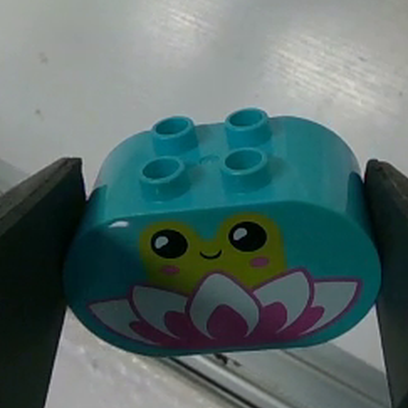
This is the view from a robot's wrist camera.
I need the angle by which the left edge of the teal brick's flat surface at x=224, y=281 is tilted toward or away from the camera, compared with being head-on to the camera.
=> away from the camera by 2 deg
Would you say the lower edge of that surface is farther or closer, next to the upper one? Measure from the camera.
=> farther
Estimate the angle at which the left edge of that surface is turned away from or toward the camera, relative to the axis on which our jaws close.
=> toward the camera by 1 deg
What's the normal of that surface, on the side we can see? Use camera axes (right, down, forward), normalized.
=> [-0.05, 0.60, -0.80]
